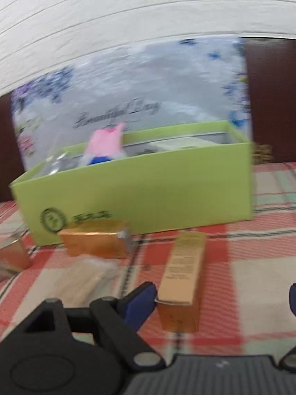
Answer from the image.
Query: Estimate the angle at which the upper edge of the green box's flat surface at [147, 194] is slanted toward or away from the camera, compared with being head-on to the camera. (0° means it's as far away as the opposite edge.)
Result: Toward by 25 degrees
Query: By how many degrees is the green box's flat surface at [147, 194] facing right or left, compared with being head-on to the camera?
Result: Left by 8 degrees
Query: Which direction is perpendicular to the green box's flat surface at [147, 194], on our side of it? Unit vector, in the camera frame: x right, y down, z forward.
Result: x=-0.12, y=0.44, z=-0.89
